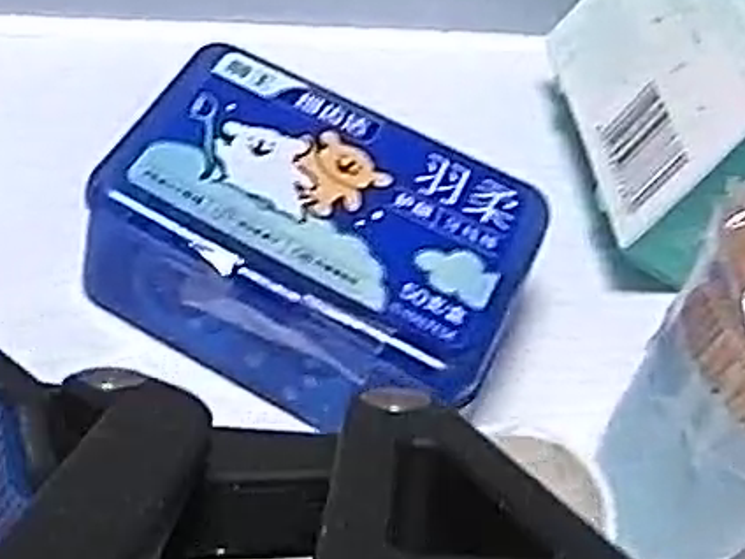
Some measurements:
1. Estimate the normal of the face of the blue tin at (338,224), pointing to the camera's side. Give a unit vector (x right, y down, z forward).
(0.23, -0.64, -0.73)
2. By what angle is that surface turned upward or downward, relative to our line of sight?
43° upward.
